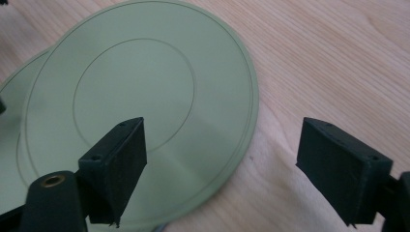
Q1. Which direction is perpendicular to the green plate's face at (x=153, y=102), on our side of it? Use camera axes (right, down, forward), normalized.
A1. [-0.08, -0.28, -0.96]

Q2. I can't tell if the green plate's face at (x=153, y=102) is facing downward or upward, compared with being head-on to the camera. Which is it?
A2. upward

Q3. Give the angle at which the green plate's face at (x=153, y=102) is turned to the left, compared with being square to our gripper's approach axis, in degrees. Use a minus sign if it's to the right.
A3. 6

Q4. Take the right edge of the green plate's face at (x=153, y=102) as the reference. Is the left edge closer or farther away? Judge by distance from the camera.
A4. farther away

